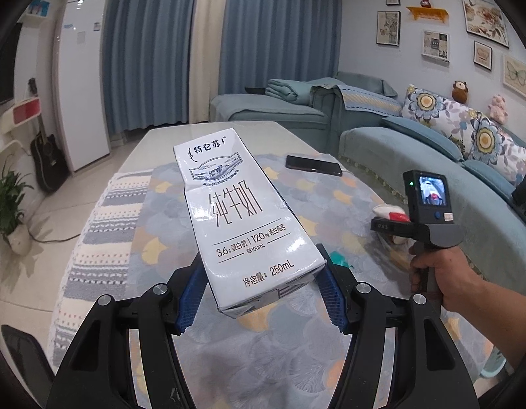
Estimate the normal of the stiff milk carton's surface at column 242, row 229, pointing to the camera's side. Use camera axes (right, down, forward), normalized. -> [-0.06, -0.58, -0.81]
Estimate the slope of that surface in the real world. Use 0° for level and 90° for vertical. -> 20 degrees
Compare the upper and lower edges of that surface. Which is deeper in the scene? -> the upper edge
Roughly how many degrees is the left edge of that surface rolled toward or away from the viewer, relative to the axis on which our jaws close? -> away from the viewer by 4 degrees
